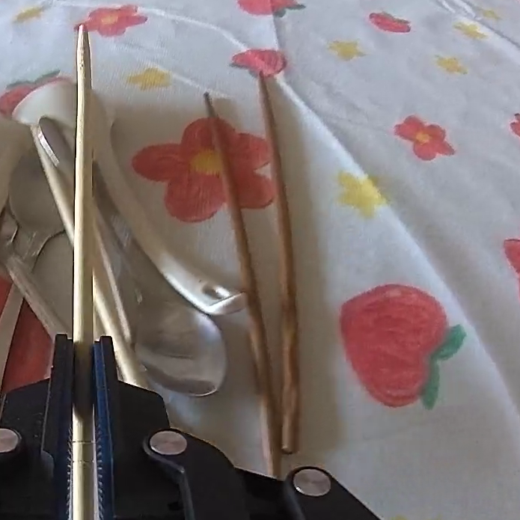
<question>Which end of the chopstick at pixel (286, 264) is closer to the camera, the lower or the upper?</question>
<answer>Lower</answer>
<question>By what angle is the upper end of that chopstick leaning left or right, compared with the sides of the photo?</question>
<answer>4° left</answer>
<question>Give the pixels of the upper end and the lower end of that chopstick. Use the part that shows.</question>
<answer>(262, 75) and (286, 453)</answer>
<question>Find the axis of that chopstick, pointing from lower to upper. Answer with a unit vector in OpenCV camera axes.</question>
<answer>[-0.03, -0.83, 0.56]</answer>
